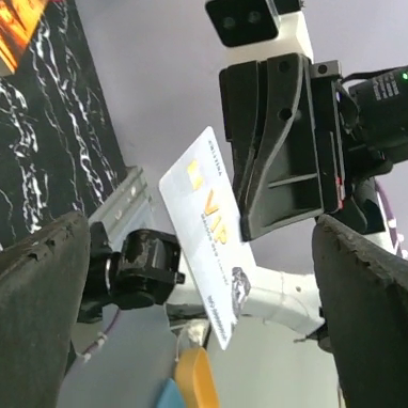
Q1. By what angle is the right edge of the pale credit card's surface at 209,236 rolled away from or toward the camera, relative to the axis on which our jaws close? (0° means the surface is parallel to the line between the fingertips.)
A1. 61° away

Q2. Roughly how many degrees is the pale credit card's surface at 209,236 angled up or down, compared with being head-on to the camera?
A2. 0°

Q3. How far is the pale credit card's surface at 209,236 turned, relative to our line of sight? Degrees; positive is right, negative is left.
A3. 62

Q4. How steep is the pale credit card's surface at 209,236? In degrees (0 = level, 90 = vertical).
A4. 13°

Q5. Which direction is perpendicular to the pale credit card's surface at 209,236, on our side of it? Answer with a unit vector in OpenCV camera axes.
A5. x=0.87, y=-0.03, z=-0.49

